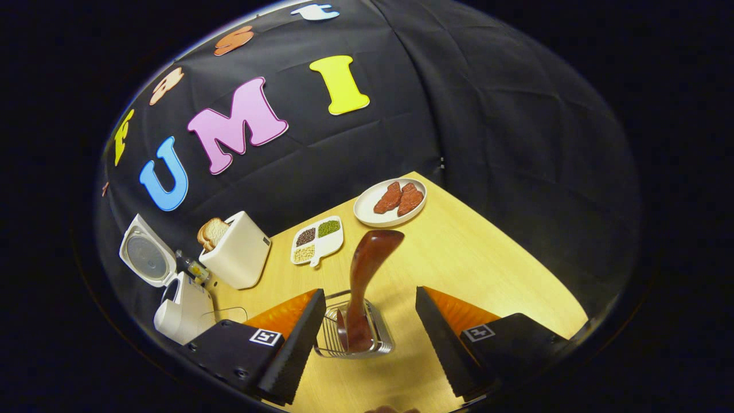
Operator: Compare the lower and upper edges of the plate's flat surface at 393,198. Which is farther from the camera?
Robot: upper
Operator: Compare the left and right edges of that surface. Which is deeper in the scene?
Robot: left
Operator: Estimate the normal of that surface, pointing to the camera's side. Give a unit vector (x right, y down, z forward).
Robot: [-0.47, -0.71, -0.52]
